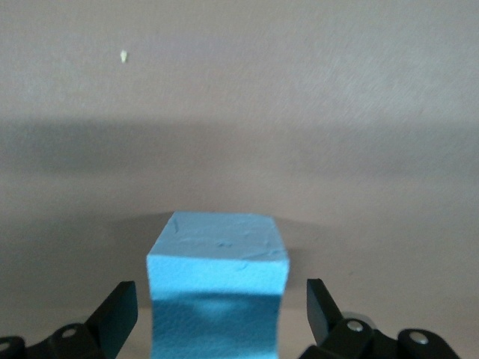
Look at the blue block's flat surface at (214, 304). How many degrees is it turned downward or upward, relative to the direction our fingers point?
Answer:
Downward by 6°.
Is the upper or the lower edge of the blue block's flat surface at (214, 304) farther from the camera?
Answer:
The lower edge.
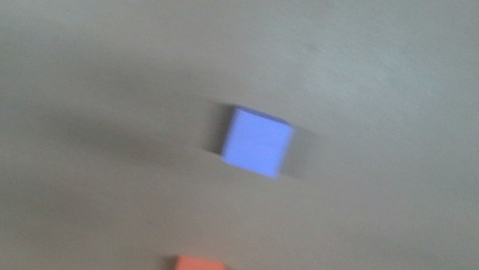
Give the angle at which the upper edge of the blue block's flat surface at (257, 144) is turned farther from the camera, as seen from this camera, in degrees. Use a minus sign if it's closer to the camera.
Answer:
-10
